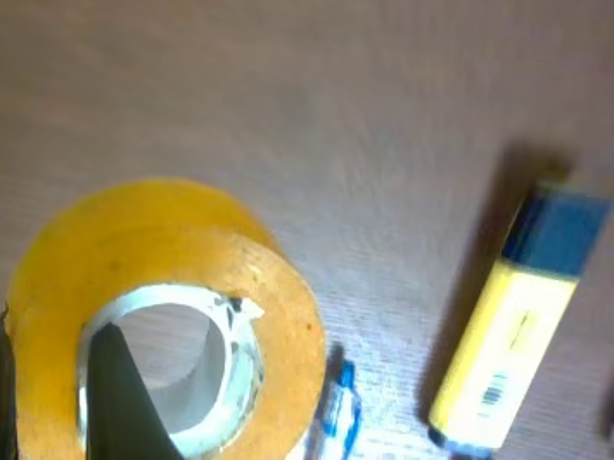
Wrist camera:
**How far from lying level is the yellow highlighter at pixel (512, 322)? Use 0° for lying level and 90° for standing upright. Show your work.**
Ends: upper (572, 189); lower (454, 454)
Axis, lower to upper (right, down, forward): (0.28, -0.91, -0.31)
Up: (0.28, 0.36, -0.89)
Result: 1 degree

